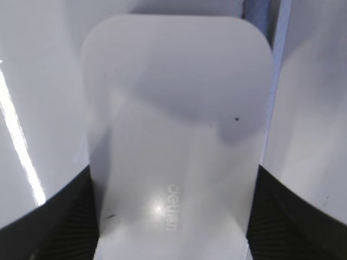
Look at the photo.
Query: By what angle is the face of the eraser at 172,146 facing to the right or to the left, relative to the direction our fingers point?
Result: left by 1°
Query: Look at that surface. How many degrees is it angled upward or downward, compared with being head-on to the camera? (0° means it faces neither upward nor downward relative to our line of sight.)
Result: down by 24°
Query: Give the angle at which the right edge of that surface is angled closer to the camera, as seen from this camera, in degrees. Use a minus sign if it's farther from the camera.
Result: -1
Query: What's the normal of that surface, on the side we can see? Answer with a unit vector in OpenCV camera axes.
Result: (0.01, 0.35, -0.94)
